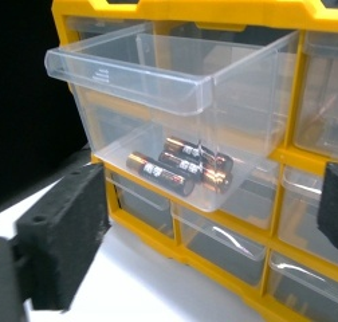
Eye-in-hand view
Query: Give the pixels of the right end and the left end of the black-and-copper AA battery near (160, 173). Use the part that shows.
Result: (192, 190) and (128, 157)
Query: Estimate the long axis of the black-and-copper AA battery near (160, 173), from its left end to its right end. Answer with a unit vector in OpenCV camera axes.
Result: [0.75, 0.35, -0.56]
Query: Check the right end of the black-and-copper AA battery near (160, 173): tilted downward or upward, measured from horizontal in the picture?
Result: Downward
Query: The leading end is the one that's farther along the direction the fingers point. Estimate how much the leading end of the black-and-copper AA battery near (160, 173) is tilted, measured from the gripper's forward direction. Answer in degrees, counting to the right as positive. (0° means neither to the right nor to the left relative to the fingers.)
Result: -52
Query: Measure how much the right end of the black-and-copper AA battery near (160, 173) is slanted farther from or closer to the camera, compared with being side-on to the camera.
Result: Closer to the camera by 35 degrees
